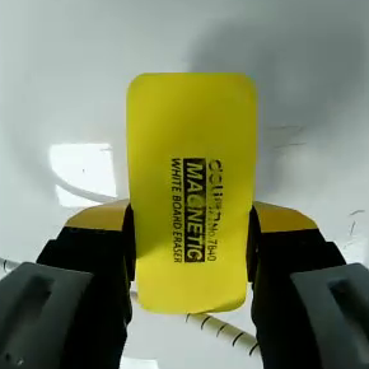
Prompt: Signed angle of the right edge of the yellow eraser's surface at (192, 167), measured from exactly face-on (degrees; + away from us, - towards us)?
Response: 0

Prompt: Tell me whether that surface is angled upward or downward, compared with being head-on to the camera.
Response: Downward

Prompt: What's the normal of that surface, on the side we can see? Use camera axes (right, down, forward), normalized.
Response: (-0.03, 0.23, -0.97)

